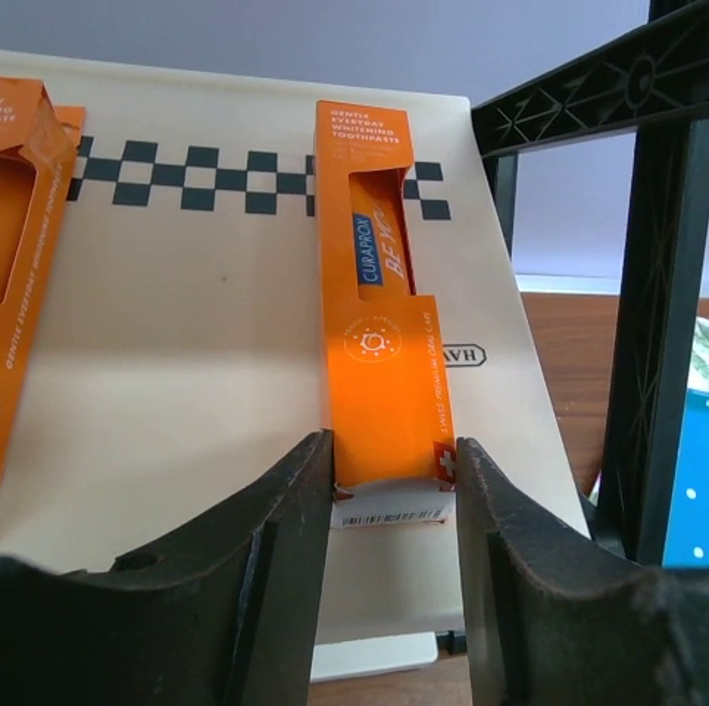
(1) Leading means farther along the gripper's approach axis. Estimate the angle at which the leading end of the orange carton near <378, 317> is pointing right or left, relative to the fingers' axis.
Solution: 8° left
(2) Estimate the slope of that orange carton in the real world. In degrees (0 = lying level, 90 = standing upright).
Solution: 3°
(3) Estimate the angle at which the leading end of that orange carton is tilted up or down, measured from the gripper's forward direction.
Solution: 7° up
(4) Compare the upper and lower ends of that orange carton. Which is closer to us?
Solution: lower
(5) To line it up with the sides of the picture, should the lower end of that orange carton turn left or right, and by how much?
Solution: turn it 7° left
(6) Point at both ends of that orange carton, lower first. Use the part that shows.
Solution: <405, 524> and <350, 99>
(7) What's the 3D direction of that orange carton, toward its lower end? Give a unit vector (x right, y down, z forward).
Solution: (0.08, 0.81, -0.58)
